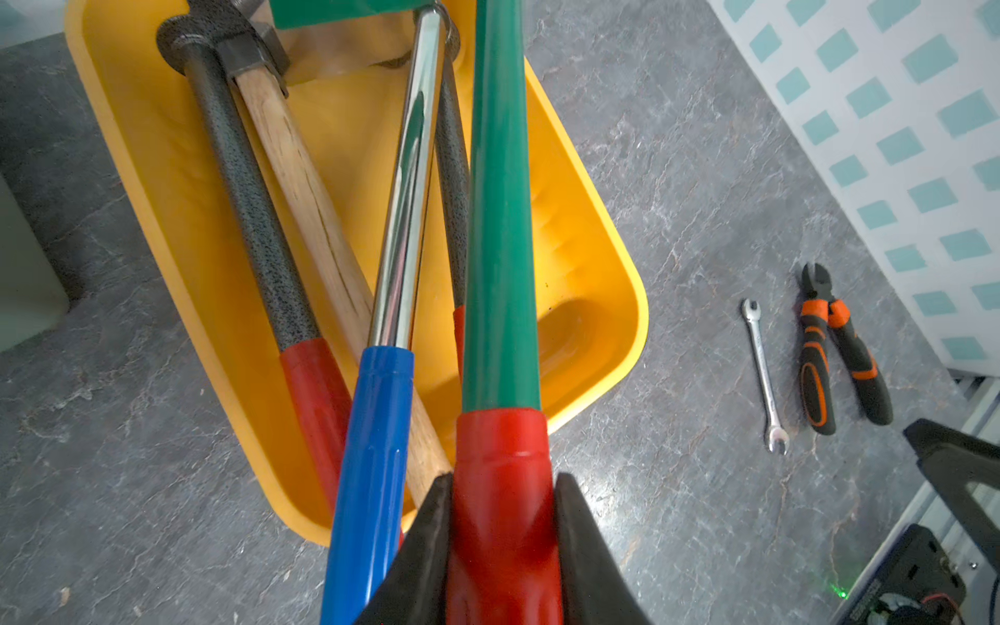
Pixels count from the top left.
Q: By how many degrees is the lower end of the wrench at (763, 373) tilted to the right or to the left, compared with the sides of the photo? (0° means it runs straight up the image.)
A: 12° right
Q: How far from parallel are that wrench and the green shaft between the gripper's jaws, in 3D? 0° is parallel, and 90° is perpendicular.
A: 15°
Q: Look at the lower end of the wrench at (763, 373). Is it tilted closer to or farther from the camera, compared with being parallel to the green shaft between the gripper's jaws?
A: farther
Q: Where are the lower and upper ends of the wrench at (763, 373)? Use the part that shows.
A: (780, 454) and (748, 299)
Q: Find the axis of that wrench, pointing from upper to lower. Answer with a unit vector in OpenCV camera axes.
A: [0.10, 0.98, -0.15]
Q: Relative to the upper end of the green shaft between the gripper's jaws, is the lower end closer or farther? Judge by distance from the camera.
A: closer
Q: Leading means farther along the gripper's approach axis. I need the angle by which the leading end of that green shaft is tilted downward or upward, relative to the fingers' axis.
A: 39° up
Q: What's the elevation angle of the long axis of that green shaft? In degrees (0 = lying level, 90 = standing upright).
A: 13°
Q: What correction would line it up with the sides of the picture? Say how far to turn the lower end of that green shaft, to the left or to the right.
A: 0°
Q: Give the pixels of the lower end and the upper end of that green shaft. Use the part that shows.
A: (501, 411) and (499, 0)
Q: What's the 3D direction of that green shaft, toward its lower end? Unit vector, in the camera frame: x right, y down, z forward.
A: [0.00, 0.92, -0.40]
